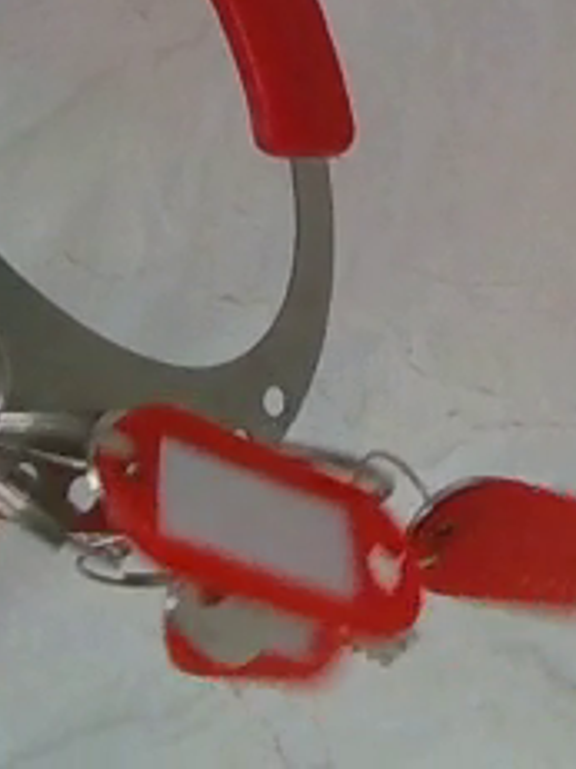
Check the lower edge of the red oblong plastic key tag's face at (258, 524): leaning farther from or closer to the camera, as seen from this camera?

Closer.

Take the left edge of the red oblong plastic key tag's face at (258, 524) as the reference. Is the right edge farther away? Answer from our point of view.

Yes.

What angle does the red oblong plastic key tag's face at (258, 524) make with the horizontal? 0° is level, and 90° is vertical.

81 degrees.

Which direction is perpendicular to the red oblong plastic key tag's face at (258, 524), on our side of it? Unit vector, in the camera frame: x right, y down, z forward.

(0.50, -0.43, -0.75)

